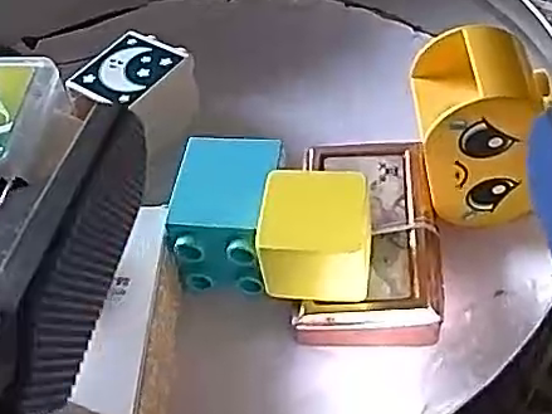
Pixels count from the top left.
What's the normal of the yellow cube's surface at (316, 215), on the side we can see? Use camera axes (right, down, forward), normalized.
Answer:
[-0.10, -0.55, -0.83]
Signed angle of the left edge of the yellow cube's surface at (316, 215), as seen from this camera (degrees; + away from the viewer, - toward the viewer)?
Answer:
5
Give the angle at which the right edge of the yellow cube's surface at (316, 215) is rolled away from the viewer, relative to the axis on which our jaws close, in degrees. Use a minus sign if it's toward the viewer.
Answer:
-3
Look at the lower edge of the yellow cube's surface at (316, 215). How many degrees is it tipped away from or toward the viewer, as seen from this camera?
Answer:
32 degrees toward the viewer
